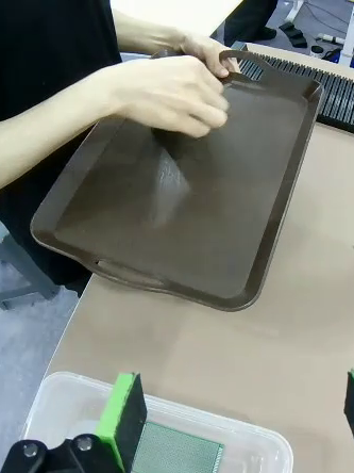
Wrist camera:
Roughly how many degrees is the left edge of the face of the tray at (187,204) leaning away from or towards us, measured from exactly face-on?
Away by 5 deg
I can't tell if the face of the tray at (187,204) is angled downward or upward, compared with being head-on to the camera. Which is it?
Up
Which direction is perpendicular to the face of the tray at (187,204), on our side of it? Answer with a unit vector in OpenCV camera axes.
x=-0.10, y=-0.52, z=-0.85
